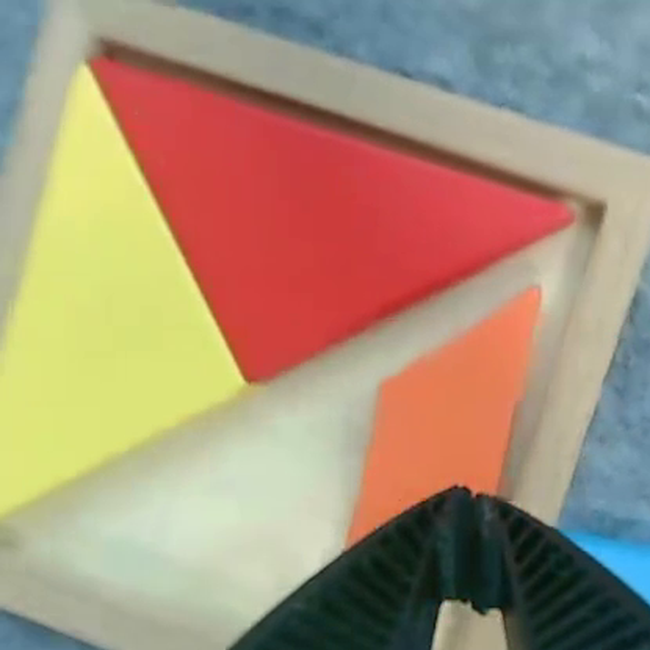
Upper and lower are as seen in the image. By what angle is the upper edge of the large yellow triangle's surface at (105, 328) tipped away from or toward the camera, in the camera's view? 1 degree away
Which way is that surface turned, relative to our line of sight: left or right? left
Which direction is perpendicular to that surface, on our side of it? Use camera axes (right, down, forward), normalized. x=-0.34, y=-0.02, z=-0.94
